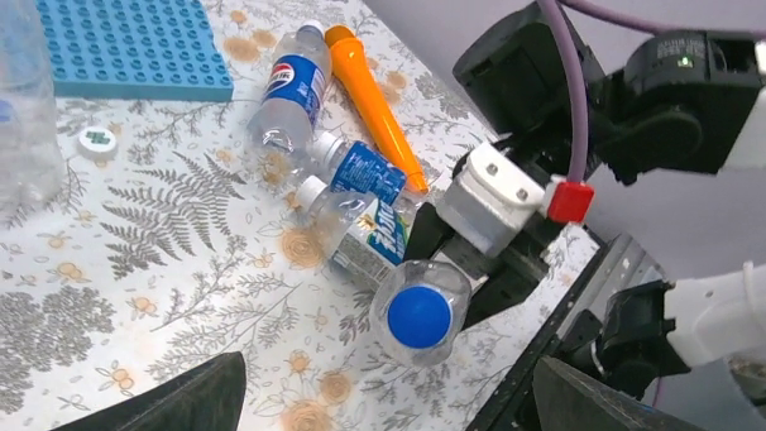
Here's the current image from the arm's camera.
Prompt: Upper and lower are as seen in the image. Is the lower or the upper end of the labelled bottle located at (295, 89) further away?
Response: upper

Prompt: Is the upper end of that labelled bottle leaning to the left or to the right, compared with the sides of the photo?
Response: right

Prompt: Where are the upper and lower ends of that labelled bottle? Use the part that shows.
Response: (315, 20) and (276, 153)

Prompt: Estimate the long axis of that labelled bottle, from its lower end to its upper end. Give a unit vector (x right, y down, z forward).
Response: (0.08, -0.72, 0.69)

